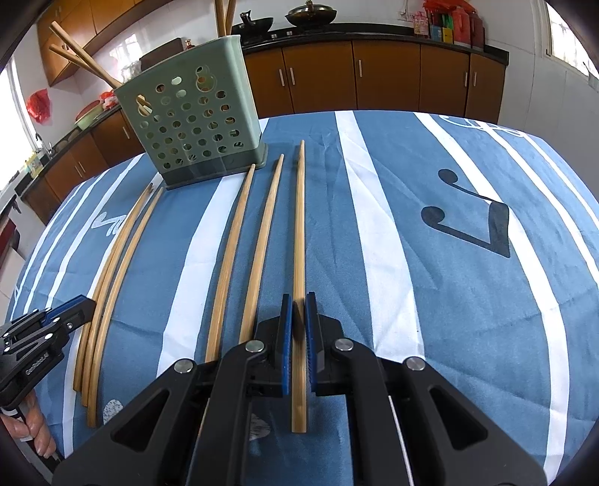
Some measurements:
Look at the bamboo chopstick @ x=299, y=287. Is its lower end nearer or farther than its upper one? Nearer
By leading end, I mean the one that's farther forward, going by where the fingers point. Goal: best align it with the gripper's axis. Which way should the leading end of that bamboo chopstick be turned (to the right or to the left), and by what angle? Turn it 1° left
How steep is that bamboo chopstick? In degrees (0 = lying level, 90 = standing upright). 0°
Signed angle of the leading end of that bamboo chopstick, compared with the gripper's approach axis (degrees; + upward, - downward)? 36
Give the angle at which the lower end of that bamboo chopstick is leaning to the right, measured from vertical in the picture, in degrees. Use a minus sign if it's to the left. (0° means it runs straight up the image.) -1
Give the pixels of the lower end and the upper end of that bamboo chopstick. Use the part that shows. x=297, y=433 and x=301, y=140
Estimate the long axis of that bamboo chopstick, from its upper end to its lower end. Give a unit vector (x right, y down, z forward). (-0.01, 0.78, -0.63)
